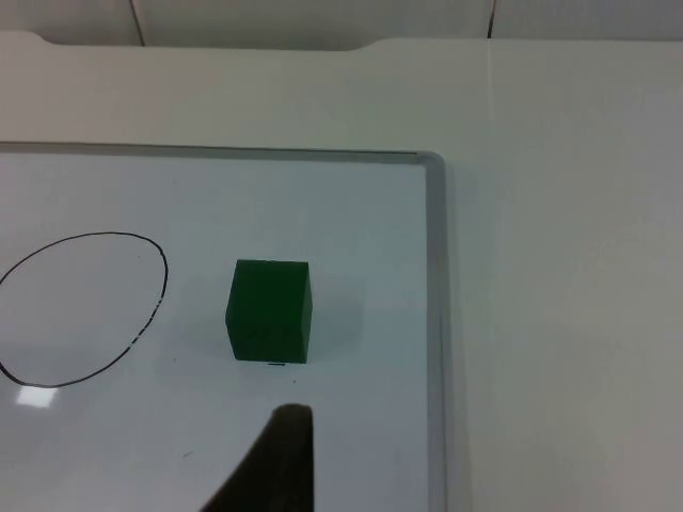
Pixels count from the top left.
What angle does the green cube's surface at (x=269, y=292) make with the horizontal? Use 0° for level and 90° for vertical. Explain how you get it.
Normal (right, down, forward): [-0.03, -0.65, -0.76]
Up: [-0.02, -0.68, -0.73]
Result: 2°
